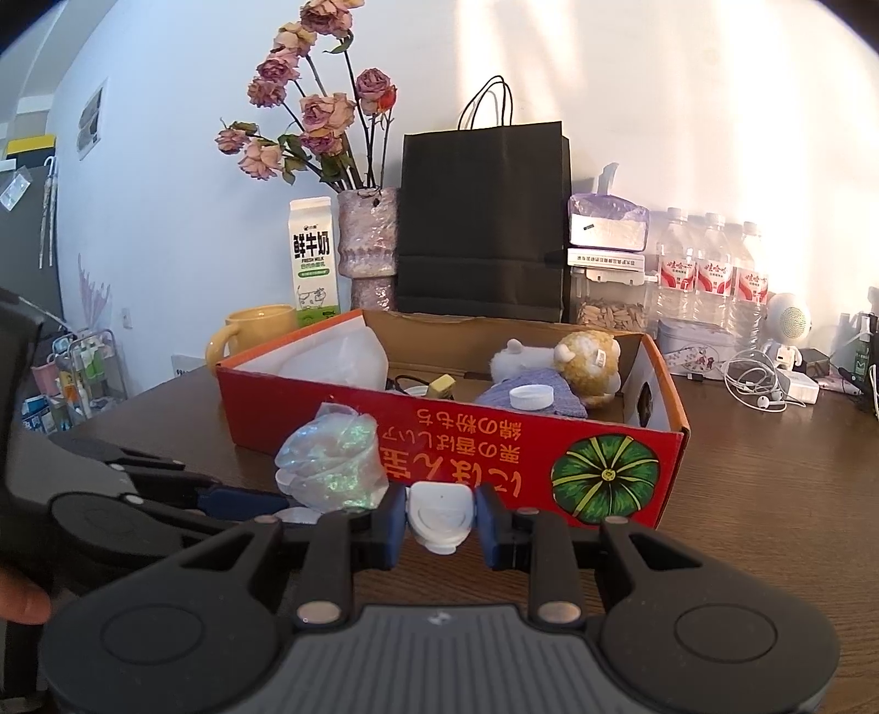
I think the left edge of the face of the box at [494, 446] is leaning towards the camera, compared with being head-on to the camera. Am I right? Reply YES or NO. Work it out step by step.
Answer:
Normal (right, down, forward): (-0.36, 0.32, -0.88)
Result: NO
